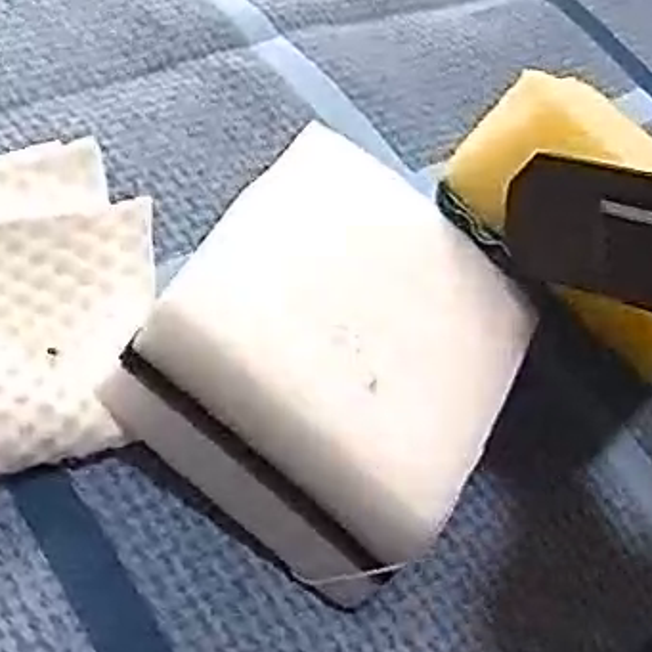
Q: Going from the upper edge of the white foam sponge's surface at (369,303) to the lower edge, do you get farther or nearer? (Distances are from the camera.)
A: nearer
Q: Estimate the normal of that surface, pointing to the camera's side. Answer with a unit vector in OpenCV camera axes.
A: [0.42, -0.60, -0.68]
